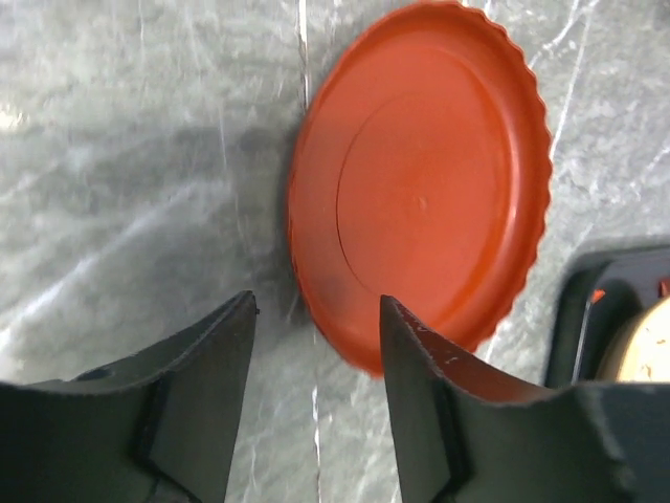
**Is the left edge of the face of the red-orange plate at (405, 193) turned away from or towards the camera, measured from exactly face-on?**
Towards

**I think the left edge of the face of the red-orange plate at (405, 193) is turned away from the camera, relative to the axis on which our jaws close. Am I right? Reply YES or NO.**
NO

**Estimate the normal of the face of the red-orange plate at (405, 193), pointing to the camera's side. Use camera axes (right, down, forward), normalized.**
x=0.55, y=0.18, z=-0.82

